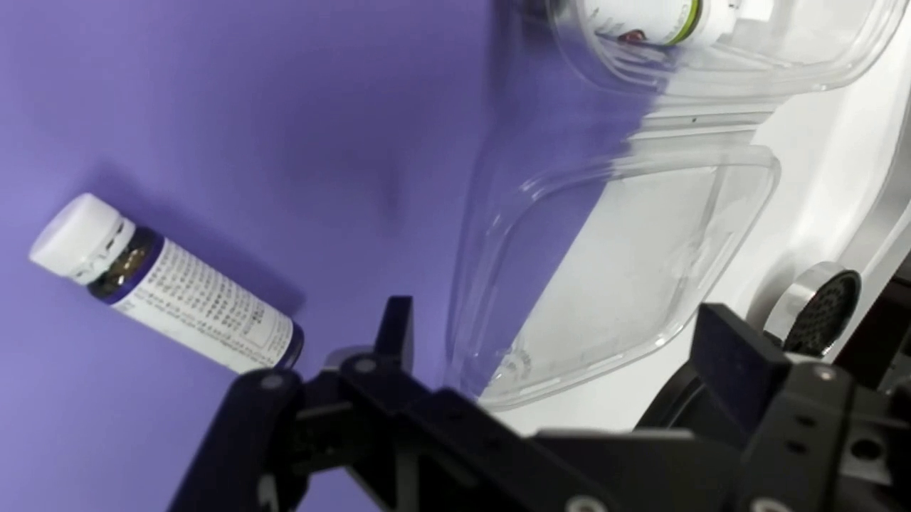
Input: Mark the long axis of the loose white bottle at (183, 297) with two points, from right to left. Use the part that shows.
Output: (294, 362) and (51, 220)
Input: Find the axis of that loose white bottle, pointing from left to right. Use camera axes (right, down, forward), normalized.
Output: x=0.57, y=0.56, z=0.60
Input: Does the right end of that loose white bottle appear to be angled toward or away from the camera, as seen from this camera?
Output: Away from the camera.
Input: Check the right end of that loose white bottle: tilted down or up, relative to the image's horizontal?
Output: Down.
